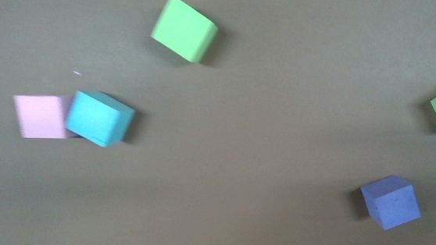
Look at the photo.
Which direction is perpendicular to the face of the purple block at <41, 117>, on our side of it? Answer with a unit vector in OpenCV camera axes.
[-0.11, 0.11, -0.99]
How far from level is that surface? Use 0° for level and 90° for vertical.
1 deg
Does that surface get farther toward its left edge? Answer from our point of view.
yes
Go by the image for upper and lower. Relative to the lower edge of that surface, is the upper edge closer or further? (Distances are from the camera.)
closer
